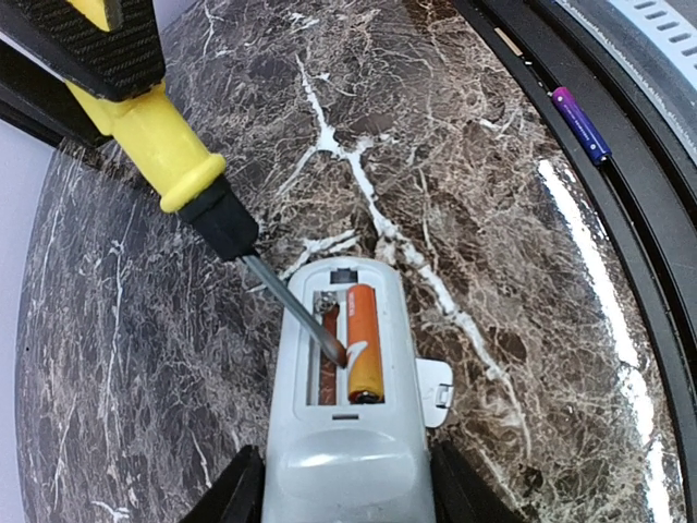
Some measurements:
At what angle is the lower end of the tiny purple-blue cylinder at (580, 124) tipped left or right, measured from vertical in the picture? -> 35 degrees right.
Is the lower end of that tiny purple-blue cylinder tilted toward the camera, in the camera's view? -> Yes.
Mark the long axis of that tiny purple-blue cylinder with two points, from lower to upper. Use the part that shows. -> (604, 160) and (555, 90)
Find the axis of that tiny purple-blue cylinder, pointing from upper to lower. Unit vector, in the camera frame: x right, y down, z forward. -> (0.22, 0.88, -0.41)
